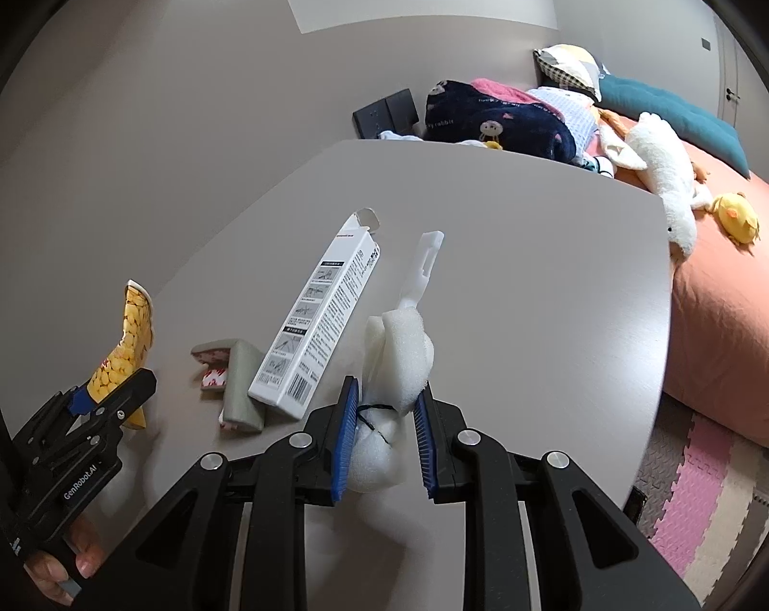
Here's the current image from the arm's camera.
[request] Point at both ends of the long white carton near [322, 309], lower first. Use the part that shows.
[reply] [274, 408] and [375, 212]
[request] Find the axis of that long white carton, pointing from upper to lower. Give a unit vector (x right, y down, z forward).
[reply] [-0.32, 0.79, -0.52]
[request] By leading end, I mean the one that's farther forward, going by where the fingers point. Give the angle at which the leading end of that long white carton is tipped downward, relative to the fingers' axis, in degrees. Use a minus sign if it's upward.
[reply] -43
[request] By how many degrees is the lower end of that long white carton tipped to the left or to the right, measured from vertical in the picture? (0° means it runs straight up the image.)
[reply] to the left by 27 degrees
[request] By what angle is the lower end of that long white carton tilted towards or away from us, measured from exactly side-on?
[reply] towards us by 30 degrees
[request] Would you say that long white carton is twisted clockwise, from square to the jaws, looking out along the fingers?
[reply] yes
